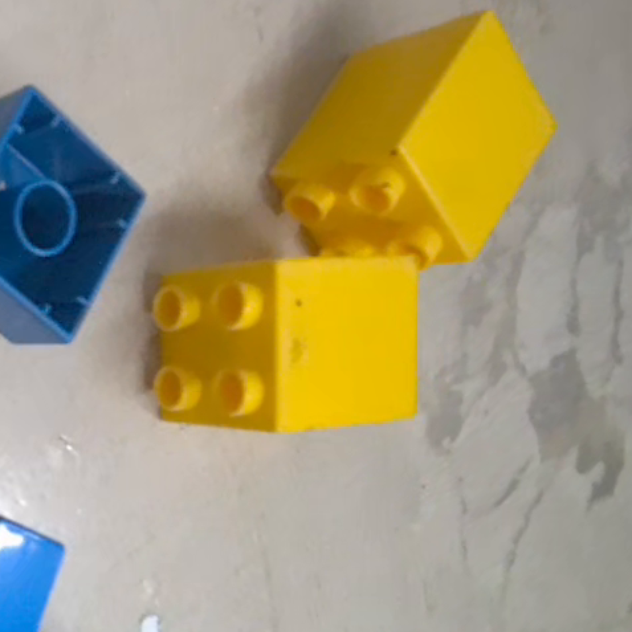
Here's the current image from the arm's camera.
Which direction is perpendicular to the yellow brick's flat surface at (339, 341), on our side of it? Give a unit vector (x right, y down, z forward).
x=0.75, y=-0.01, z=-0.66

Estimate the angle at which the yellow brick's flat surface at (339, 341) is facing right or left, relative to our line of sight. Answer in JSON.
{"direction": "right", "degrees": 50}

